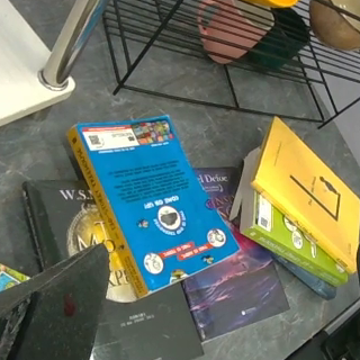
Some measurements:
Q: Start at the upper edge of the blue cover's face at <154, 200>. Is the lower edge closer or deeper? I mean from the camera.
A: Closer
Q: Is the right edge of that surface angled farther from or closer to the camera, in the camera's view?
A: Farther from the camera
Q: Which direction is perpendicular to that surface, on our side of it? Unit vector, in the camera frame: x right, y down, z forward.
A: (0.52, -0.46, -0.72)
